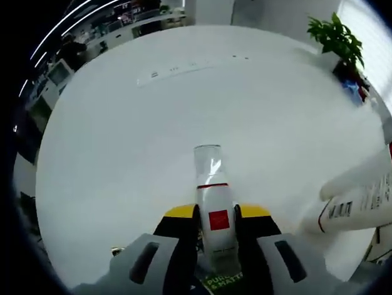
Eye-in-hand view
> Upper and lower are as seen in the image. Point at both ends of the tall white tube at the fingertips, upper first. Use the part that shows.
column 206, row 145 and column 224, row 276
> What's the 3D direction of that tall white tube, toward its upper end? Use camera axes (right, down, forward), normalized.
(-0.05, -0.81, 0.58)
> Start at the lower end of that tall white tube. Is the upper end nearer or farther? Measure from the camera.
farther
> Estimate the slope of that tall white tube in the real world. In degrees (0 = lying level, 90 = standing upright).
8 degrees
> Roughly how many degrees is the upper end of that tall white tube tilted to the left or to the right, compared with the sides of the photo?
8 degrees left
